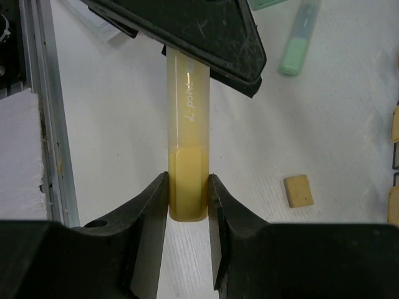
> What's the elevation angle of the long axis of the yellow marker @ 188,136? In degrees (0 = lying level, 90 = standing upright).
22°
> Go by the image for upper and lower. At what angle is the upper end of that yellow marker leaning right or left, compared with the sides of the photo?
0°
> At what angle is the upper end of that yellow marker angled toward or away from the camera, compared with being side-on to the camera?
toward the camera by 4°
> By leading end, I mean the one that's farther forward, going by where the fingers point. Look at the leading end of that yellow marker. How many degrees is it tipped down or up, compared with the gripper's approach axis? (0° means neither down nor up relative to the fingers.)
up by 47°
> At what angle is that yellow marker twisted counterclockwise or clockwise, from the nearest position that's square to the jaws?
counterclockwise by 1°
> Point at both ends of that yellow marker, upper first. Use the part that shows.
187,47 and 189,221
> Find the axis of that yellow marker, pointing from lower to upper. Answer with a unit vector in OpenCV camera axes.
x=0.00, y=-0.99, z=-0.12
